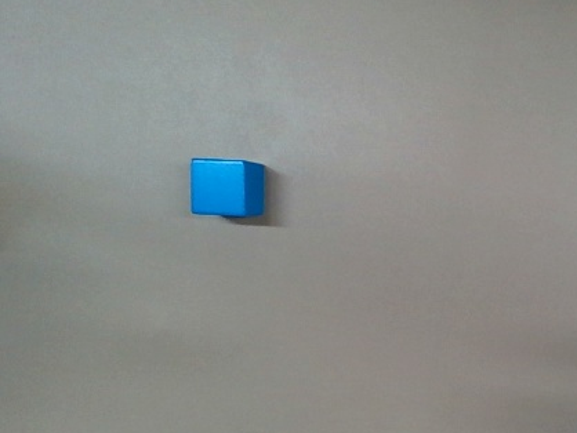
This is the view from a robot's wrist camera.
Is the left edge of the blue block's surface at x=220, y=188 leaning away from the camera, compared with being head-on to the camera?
Yes
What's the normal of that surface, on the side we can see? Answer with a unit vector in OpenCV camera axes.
[-0.25, 0.02, -0.97]
